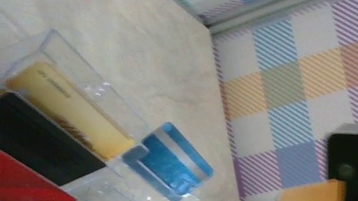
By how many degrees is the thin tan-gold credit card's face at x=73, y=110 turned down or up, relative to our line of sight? 28° down
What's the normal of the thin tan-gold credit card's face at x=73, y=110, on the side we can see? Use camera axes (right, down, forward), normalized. (0.30, 0.44, -0.84)
